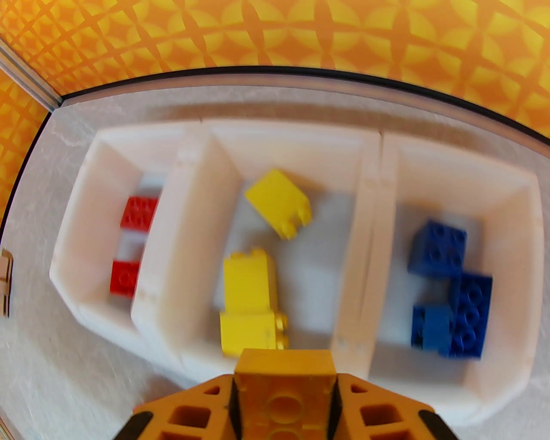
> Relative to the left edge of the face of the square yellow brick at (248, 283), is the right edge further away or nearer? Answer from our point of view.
nearer
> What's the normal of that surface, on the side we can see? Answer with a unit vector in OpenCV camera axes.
x=-0.21, y=-0.31, z=-0.93
